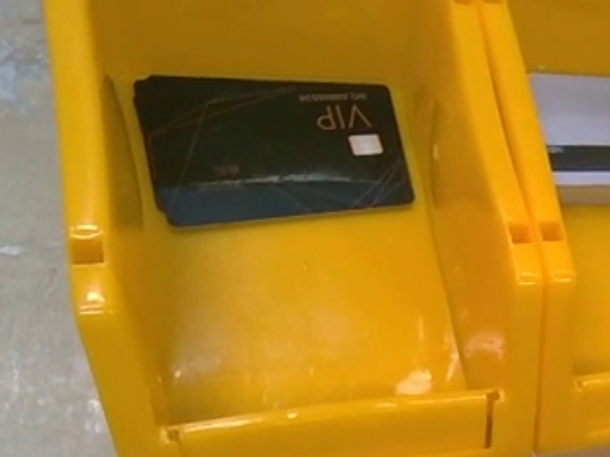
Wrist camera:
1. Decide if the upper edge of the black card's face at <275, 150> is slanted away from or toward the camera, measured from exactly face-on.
away
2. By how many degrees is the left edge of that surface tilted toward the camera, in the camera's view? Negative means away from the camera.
2
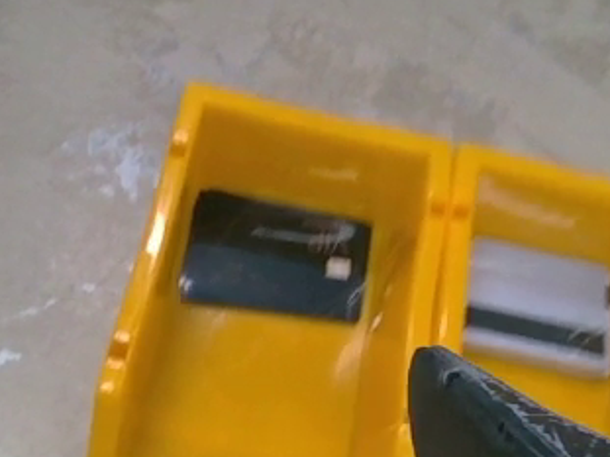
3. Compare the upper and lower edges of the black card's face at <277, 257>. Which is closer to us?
lower
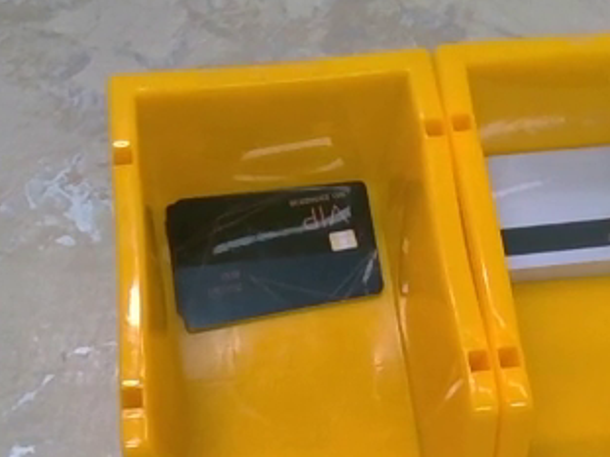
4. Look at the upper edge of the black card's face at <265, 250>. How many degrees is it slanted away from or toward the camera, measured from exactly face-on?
away by 25°
